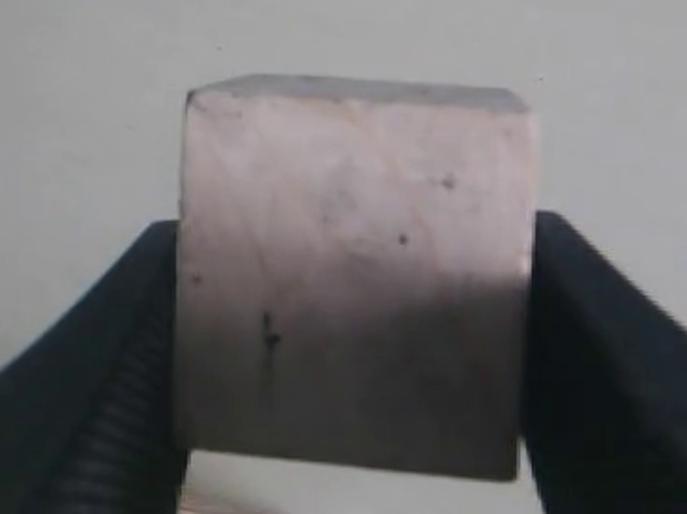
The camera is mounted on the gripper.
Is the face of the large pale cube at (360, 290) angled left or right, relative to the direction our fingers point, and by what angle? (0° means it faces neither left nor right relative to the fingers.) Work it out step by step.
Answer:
Normal (right, down, forward): [-0.07, 0.28, -0.96]
Fingers: [-0.01, -0.56, 0.83]
Result: 6° left
